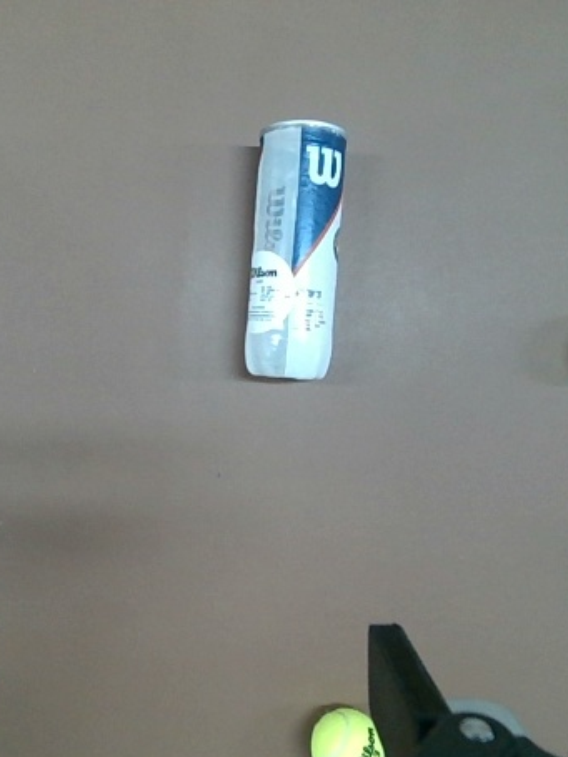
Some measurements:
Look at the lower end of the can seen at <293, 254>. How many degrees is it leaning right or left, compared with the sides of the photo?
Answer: left by 4 deg
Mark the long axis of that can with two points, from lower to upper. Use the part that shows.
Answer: <285, 378> and <302, 120>
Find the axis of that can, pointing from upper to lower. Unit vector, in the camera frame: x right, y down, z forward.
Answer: [-0.06, 1.00, 0.04]
